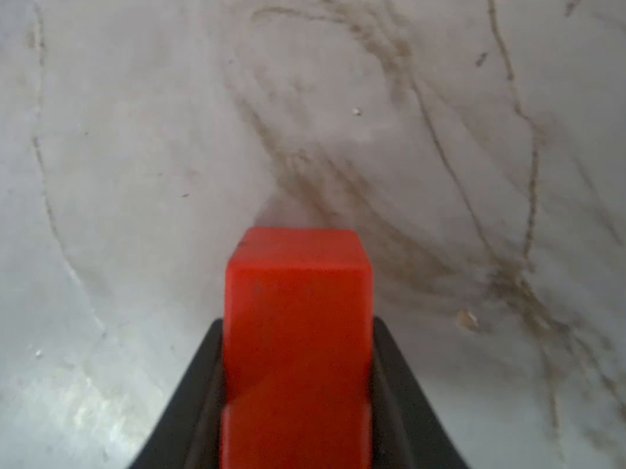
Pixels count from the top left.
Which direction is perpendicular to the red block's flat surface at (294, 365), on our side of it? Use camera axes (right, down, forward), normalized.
[0.05, 0.21, -0.98]

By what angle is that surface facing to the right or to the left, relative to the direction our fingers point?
0 degrees

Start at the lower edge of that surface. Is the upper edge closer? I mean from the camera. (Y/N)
Y

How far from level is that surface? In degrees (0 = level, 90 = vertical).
5 degrees

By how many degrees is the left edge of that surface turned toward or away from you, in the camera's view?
0 degrees

